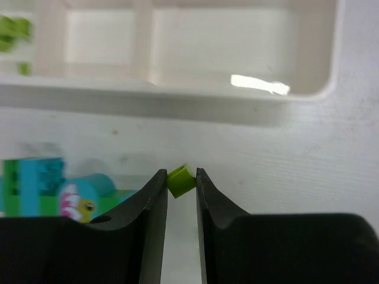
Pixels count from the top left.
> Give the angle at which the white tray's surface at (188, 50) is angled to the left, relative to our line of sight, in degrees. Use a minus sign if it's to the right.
11
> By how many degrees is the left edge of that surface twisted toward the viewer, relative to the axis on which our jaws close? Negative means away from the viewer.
-9
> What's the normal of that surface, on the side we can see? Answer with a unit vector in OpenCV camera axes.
x=-0.17, y=0.03, z=-0.98
